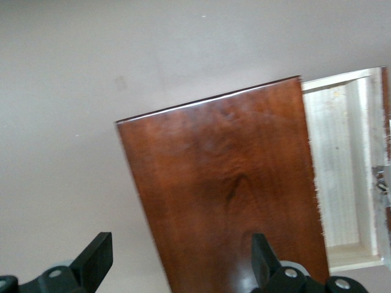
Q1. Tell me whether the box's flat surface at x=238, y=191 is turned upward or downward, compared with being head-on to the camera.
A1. down

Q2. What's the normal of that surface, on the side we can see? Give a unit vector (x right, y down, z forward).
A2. (-0.10, 0.22, -0.97)

